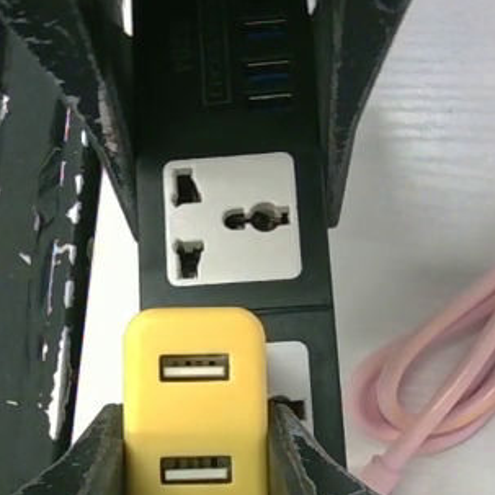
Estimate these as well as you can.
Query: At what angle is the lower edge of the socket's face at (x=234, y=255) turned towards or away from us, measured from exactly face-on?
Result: Towards by 17°
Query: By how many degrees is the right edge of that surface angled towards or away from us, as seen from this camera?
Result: Towards by 3°
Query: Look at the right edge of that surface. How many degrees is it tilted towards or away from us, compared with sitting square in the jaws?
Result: Towards by 5°
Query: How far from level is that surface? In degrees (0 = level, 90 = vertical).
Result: 13°
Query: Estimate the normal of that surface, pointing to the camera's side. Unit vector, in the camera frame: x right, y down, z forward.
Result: [-0.03, -0.30, -0.95]
